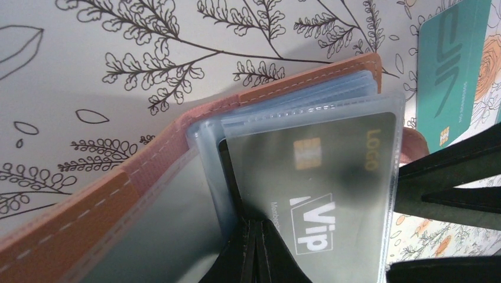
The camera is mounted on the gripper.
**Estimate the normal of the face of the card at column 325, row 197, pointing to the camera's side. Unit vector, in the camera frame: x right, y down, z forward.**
x=0.01, y=0.48, z=-0.88

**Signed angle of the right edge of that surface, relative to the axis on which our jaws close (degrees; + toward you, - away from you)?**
-2

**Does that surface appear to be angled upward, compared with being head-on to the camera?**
No.

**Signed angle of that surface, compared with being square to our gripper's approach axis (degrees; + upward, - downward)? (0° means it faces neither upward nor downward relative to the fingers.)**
-3

